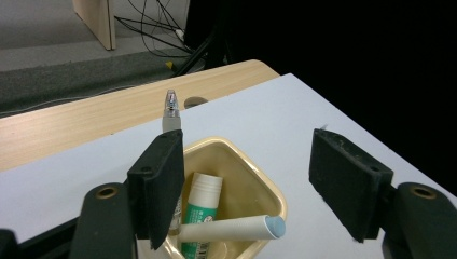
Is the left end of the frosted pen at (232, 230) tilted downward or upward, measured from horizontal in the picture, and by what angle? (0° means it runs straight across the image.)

4° down

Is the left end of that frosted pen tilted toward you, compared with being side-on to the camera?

no

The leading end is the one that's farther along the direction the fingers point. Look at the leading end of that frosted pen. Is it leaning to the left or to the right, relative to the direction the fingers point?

left

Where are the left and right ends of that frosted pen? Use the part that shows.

(179, 233) and (285, 226)

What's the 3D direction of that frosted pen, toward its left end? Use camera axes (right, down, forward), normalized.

(-0.68, 0.33, 0.65)

